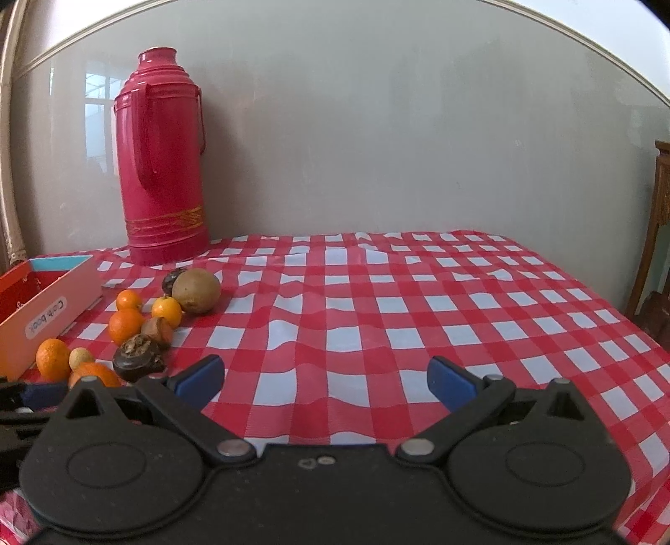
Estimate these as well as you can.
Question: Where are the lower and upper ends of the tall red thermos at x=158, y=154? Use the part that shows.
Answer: x=173, y=262 and x=157, y=47

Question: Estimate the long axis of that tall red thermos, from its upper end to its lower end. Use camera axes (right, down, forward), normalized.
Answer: (-0.02, 0.91, 0.42)

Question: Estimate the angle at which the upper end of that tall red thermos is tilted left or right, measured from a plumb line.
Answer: 0°

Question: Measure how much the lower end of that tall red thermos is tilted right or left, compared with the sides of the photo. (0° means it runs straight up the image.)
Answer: Right by 4°

